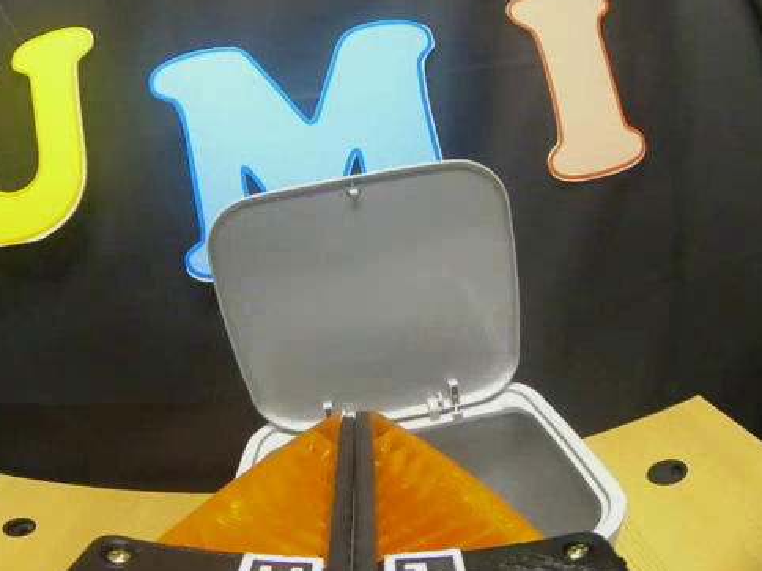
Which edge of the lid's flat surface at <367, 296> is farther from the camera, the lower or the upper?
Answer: Lower
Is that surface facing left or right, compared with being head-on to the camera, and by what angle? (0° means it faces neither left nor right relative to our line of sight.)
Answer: Right by 6°
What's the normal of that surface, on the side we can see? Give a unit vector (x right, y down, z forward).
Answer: [0.12, 0.41, -0.91]
